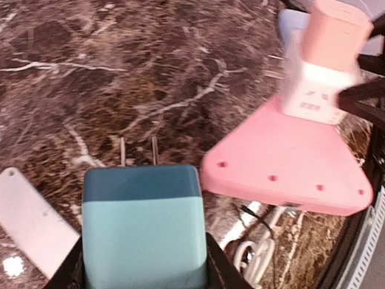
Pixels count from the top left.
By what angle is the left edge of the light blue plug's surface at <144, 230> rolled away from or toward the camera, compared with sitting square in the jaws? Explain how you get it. Normal (right, down, forward): x=0.19, y=-0.38, z=-0.90
Line between the fingertips: x=0.98, y=-0.03, z=0.18
Result: 2 deg toward the camera
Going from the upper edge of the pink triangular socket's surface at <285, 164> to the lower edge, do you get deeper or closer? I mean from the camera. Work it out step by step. Normal (right, down, forward): x=0.09, y=-0.43, z=-0.90
Result: Closer
